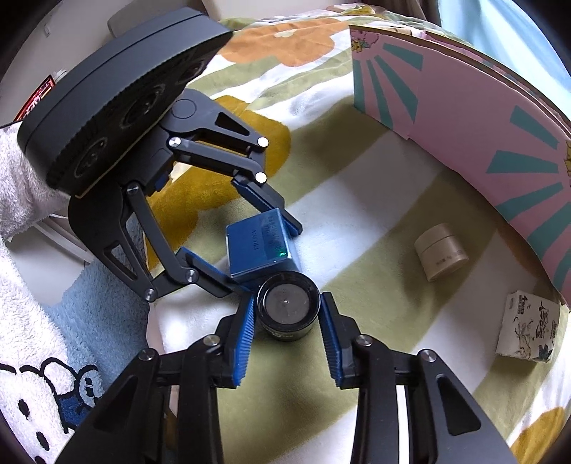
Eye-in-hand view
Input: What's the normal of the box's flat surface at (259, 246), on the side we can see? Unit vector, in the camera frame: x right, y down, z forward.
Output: (-0.20, -0.59, -0.78)
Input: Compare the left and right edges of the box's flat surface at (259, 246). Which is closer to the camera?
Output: Right.
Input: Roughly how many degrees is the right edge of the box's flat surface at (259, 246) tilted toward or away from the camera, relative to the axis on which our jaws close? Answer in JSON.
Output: {"direction": "toward", "degrees": 12}
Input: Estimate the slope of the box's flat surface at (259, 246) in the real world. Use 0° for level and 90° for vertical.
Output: 10 deg.
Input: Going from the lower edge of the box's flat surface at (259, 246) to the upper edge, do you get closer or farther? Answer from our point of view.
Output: Farther.
